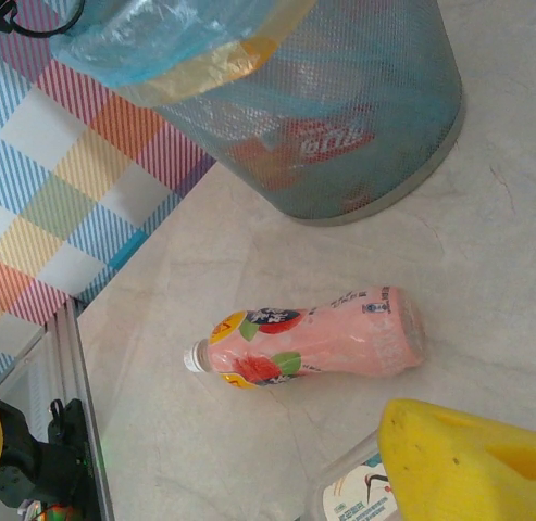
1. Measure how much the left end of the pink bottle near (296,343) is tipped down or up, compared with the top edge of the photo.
8 degrees down
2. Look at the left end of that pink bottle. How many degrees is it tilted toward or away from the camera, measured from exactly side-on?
27 degrees away from the camera
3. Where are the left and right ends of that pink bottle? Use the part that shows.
(183,359) and (422,326)
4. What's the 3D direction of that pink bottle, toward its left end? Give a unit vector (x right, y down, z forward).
(-0.87, 0.24, 0.44)
